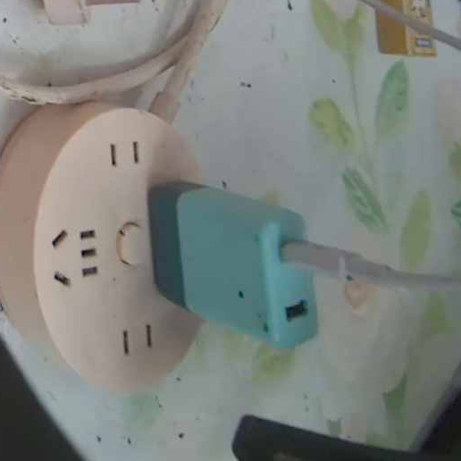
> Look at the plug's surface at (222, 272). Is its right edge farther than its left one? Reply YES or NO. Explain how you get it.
Normal (right, down, forward): x=-0.53, y=0.22, z=-0.82
Result: NO
